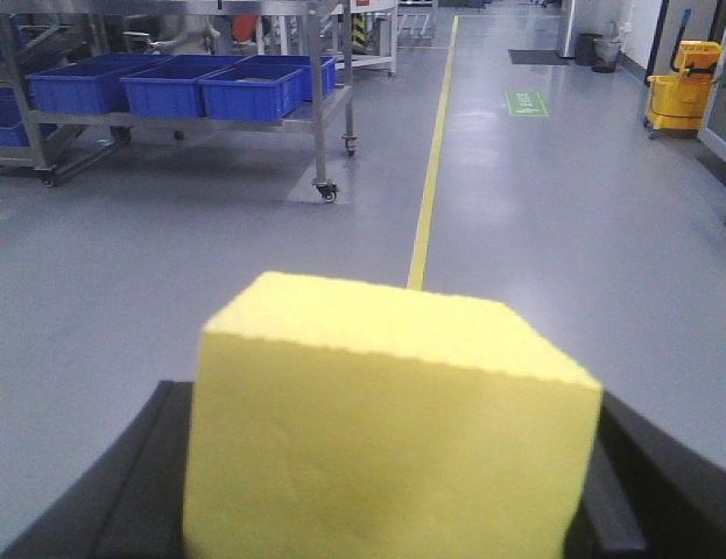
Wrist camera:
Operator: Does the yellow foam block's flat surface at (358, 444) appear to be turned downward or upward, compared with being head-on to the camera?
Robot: down
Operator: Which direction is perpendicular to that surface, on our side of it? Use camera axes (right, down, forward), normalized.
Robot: [-0.03, 0.31, -0.95]
